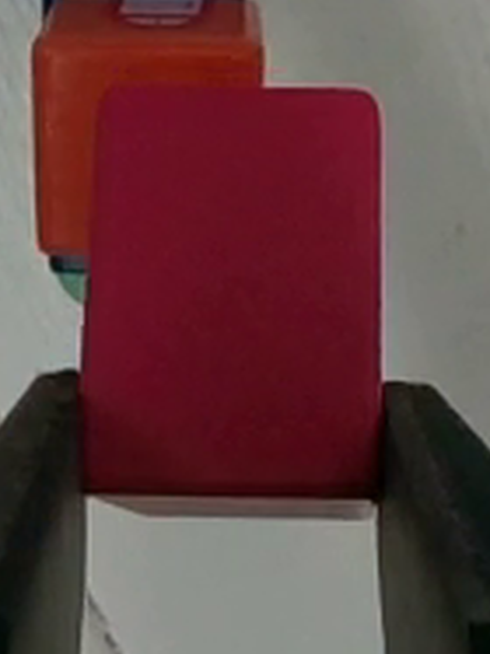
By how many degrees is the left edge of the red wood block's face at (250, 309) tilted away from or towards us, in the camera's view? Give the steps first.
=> Normal (right, down, forward): (-0.01, -0.13, -0.99)
Result: 0°
